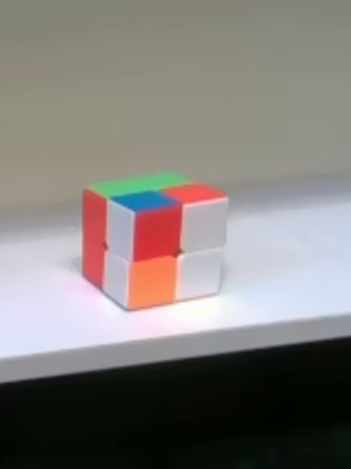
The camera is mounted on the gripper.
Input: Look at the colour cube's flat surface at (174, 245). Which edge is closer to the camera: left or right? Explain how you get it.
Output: Normal (right, down, forward): [0.51, 0.35, -0.78]
Result: left
